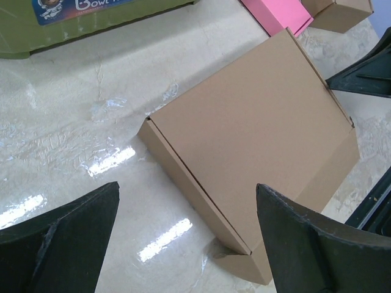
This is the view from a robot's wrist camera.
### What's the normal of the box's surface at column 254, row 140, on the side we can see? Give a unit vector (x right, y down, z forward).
(0.37, -0.18, -0.91)

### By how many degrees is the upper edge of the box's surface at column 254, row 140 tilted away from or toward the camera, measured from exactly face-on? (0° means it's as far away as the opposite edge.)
away from the camera by 14 degrees

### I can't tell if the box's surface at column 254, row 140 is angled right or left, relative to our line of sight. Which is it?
right

